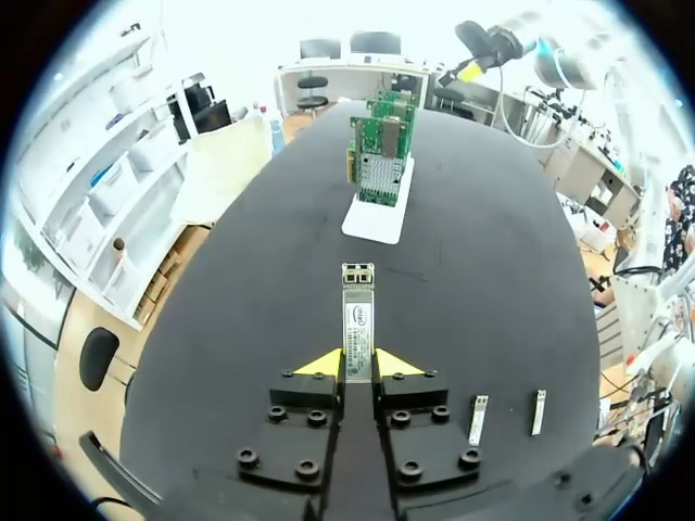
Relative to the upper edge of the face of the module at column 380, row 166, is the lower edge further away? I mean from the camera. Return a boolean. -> true
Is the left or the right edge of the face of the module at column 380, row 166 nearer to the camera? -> the right edge
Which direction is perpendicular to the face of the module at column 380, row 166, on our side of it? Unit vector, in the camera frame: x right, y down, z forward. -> [-0.25, 0.78, -0.57]
